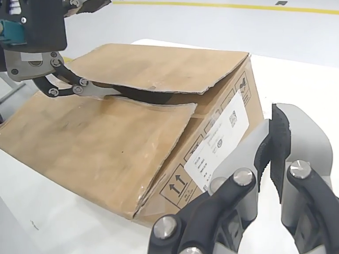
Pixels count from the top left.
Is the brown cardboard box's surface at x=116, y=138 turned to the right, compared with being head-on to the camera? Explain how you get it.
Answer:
Normal (right, down, forward): [-0.51, -0.55, -0.66]
Result: nope
